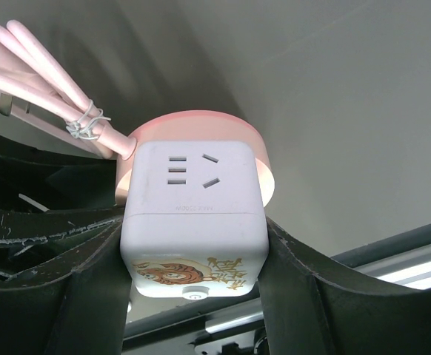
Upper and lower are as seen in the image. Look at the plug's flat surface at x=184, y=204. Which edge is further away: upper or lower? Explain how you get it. Normal (right, down, forward): [0.01, -0.62, -0.78]
Result: the upper edge
